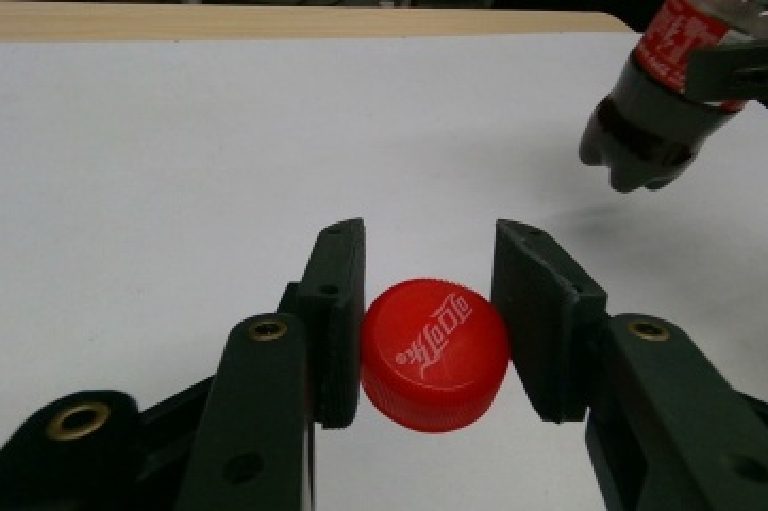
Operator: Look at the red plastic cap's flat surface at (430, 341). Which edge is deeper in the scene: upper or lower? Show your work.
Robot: Normal (right, down, forward): [0.07, -0.59, -0.80]
Result: Upper
